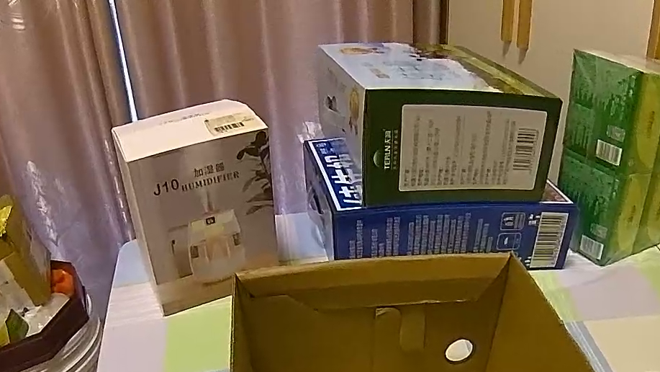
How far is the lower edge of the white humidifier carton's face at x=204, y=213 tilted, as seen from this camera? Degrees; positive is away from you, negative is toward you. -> 23
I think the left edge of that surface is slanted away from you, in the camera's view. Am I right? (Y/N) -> N
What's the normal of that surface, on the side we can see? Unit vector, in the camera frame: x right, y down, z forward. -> (0.42, 0.36, -0.83)
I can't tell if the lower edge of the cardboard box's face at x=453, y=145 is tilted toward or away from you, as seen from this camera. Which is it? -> Away from me.
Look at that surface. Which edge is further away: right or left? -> The right edge.
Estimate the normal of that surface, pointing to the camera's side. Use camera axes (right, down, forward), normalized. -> (0.18, 0.40, -0.90)
